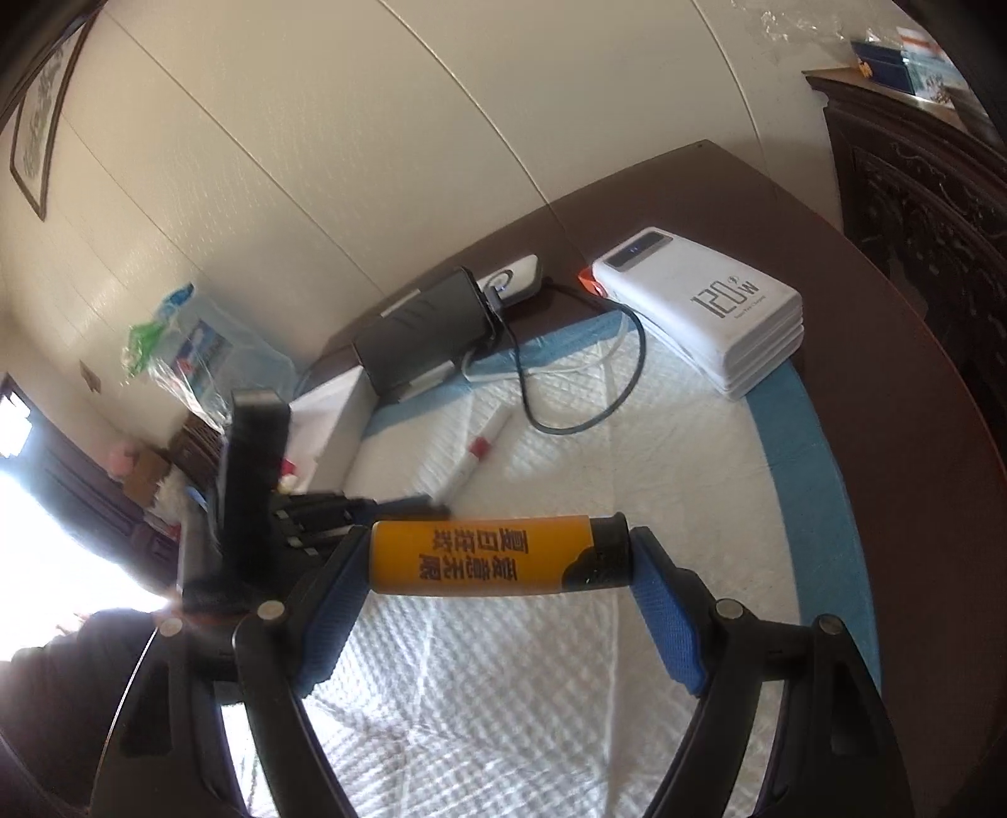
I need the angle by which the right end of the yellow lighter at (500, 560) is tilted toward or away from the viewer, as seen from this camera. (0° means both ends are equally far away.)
Toward by 2 degrees.
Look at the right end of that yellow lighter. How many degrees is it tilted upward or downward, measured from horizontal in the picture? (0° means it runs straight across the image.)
Up by 2 degrees.
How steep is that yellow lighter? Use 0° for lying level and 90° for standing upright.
31 degrees.
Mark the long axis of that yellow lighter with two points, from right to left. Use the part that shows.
(630, 550) and (370, 559)
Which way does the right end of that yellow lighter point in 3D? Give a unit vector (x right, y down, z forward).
x=1.00, y=-0.05, z=-0.01
